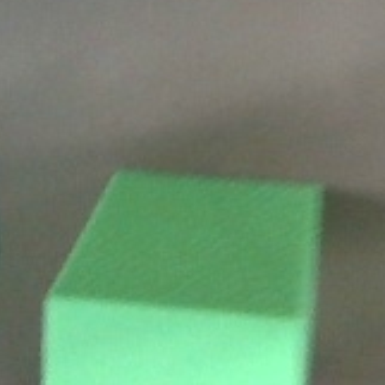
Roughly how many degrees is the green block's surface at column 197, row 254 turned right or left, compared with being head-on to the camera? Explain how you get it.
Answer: Normal (right, down, forward): (0.05, -0.90, -0.44)
Result: 6° right.
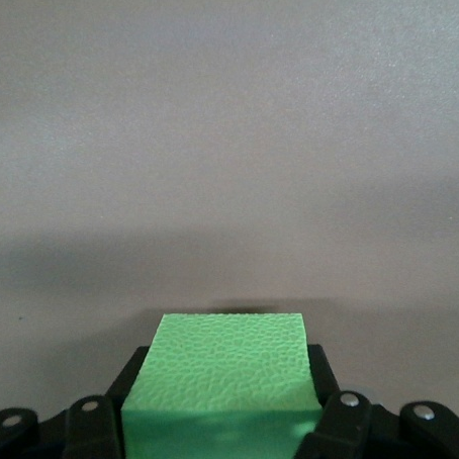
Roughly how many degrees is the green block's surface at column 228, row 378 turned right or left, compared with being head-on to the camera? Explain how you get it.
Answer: Normal (right, down, forward): (-0.02, -0.96, -0.26)
Result: 3° left.
